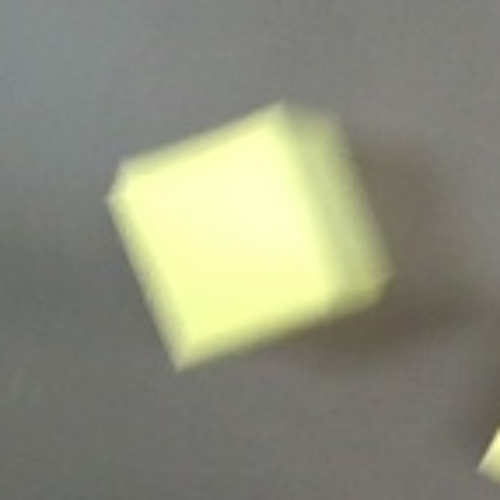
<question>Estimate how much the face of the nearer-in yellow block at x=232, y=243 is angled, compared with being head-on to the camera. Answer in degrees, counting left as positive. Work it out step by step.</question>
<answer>Normal (right, down, forward): [-0.35, 0.12, -0.93]
Result: 21</answer>
